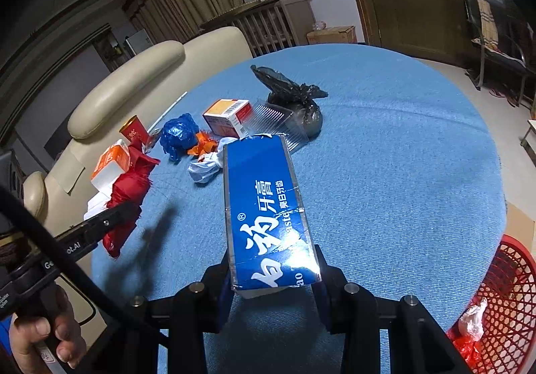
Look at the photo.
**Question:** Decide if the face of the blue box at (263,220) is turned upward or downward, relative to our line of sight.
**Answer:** Up

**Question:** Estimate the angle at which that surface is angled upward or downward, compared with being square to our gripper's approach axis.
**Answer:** Up by 43°

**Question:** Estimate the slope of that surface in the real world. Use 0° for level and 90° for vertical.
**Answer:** 20°

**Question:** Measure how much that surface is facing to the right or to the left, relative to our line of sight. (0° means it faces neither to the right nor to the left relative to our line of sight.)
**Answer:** Left by 4°

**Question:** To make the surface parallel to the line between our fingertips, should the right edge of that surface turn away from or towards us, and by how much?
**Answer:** Turn it away from us by 3°

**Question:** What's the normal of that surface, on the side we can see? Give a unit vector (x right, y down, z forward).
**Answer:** [-0.05, -0.50, -0.86]

